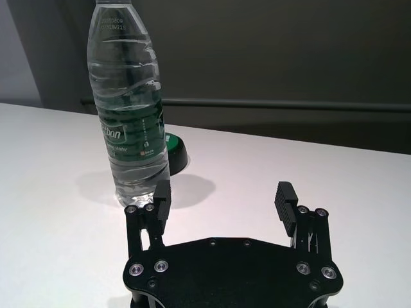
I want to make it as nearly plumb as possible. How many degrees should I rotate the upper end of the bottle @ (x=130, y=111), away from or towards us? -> Turn it towards us by 4°.
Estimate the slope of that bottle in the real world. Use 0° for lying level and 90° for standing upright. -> 86°.
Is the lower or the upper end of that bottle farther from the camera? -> Lower.
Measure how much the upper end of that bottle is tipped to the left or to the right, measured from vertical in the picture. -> Left by 9°.
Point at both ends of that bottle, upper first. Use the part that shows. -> (x=113, y=0) and (x=145, y=206)
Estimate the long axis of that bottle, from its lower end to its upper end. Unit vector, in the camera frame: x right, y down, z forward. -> [-0.02, -0.89, -0.45]
